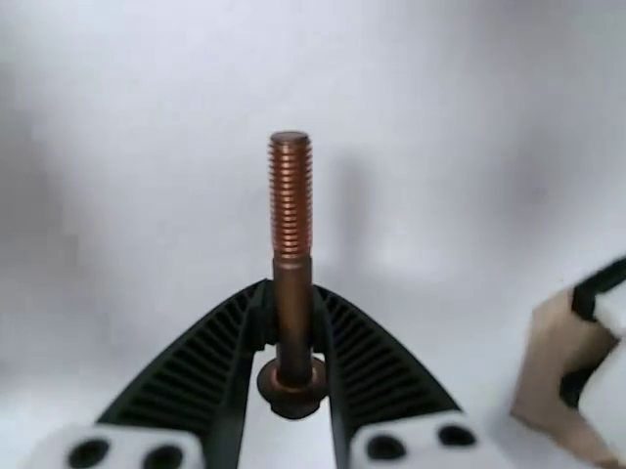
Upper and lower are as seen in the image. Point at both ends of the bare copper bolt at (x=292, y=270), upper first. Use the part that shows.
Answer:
(x=291, y=131) and (x=293, y=417)
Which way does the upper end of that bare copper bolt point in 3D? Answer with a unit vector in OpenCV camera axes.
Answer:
x=0.01, y=-0.92, z=-0.39
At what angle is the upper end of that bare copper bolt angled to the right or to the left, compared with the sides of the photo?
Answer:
0°
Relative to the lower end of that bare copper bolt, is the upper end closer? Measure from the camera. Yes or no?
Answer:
yes
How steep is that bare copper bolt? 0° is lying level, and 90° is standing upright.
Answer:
5°
